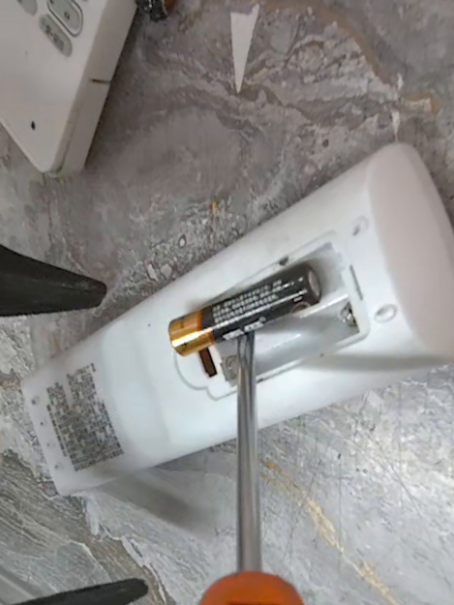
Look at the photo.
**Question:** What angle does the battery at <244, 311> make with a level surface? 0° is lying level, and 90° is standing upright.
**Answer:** 3°

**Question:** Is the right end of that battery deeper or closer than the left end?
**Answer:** closer

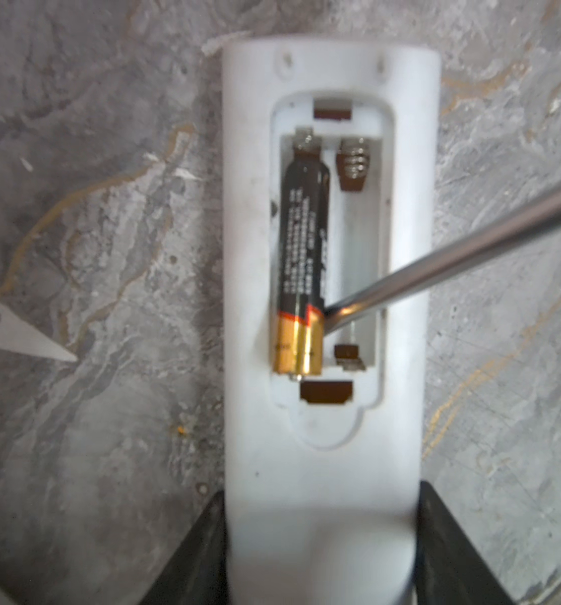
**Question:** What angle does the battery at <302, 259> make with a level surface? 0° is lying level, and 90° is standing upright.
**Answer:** 9°

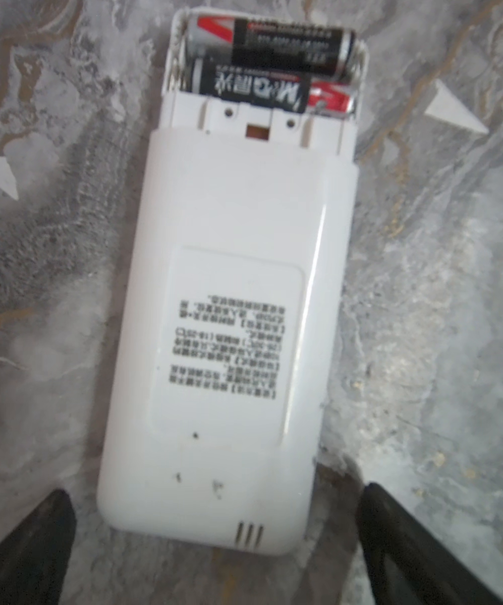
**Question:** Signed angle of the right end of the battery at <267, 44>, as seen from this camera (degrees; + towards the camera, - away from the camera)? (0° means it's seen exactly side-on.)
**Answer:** -2

